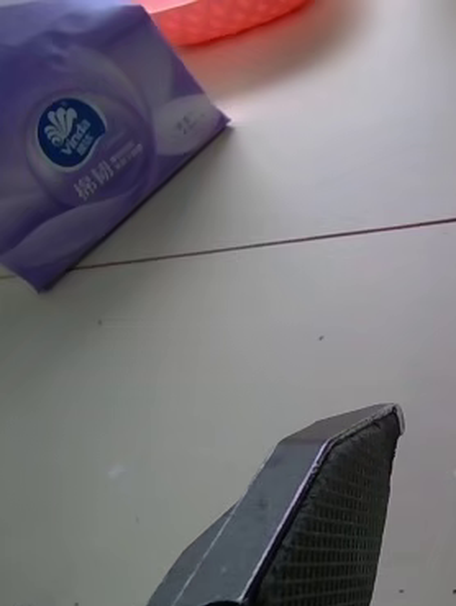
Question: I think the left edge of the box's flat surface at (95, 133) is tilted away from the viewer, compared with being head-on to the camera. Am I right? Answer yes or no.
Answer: no

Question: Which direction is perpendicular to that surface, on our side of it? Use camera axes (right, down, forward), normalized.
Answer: x=0.46, y=0.19, z=-0.87

